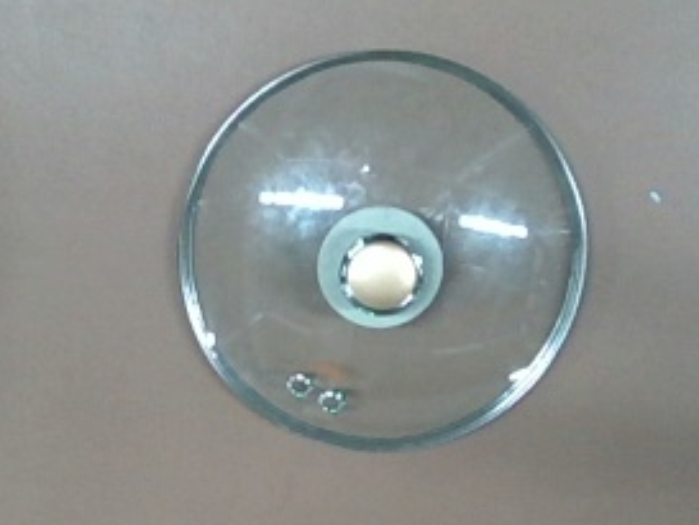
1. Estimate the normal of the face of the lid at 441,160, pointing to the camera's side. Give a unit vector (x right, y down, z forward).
x=0.01, y=0.14, z=-0.99
